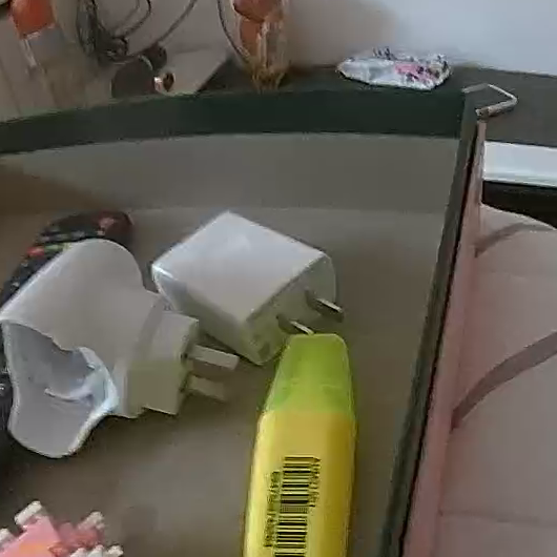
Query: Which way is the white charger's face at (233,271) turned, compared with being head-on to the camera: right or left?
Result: left
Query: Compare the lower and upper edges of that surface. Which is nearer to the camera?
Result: the lower edge
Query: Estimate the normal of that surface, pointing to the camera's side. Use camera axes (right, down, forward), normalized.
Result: x=-0.17, y=-0.74, z=-0.65
